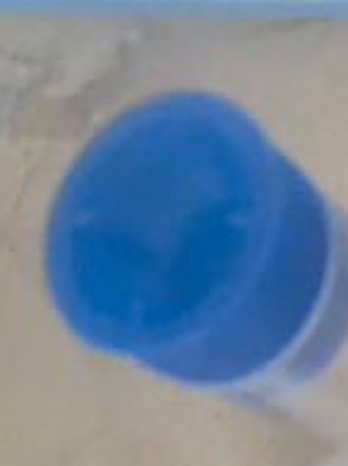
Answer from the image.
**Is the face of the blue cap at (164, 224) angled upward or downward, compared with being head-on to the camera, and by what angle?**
Up by 6°

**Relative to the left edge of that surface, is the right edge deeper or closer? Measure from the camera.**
Closer

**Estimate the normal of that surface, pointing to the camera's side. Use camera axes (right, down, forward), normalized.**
[-0.39, -0.09, -0.92]

